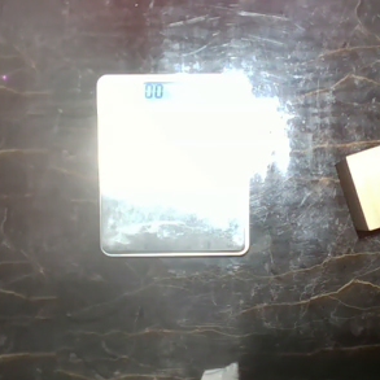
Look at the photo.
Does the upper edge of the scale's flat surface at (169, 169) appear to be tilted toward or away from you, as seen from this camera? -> Away.
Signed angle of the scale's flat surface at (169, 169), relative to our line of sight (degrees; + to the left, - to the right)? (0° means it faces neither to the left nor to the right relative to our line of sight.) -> 6
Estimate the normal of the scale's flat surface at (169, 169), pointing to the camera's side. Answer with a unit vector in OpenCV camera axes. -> [-0.07, -0.11, -0.99]
